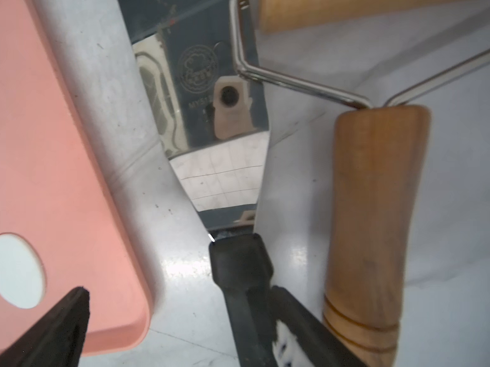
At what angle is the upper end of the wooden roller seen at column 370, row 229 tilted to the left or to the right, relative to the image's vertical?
5 degrees to the right
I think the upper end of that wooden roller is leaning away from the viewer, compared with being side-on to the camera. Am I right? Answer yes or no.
no
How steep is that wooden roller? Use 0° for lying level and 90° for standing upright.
1 degree
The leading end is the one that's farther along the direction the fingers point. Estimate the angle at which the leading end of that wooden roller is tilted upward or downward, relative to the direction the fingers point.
73 degrees upward
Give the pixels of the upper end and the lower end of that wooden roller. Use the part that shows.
column 382, row 108 and column 357, row 360
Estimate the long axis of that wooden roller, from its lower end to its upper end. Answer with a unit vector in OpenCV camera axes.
(0.01, -0.98, -0.18)
